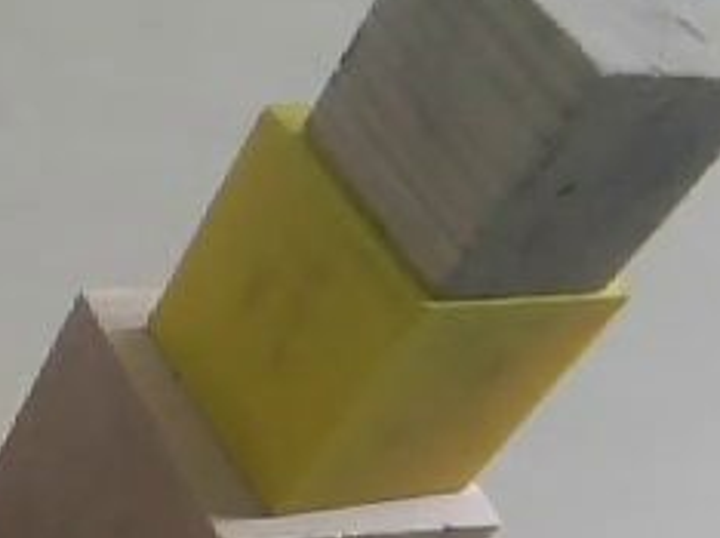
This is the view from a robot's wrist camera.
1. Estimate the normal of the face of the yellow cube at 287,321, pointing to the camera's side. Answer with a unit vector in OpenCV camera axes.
[-0.71, 0.00, -0.71]
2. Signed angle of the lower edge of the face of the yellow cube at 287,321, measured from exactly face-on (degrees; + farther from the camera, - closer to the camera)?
2
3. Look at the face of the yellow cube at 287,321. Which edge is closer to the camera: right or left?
right
